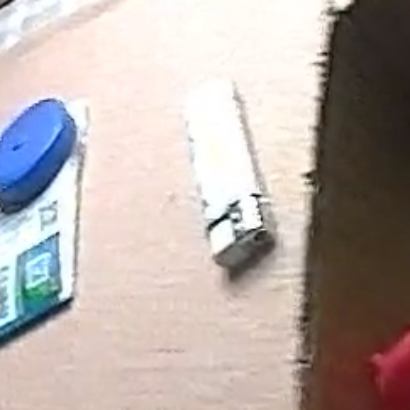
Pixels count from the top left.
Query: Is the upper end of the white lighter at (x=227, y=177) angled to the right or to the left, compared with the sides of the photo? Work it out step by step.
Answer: Ends: upper (x=208, y=82); lower (x=248, y=272)
Result: left
